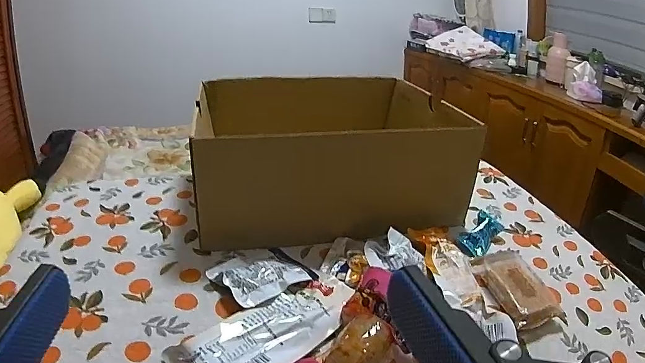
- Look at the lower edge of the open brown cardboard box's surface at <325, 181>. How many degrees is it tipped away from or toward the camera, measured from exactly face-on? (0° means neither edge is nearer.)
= away by 30°
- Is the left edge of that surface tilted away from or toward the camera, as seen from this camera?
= toward
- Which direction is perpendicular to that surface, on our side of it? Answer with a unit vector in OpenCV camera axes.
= x=0.25, y=0.49, z=-0.84
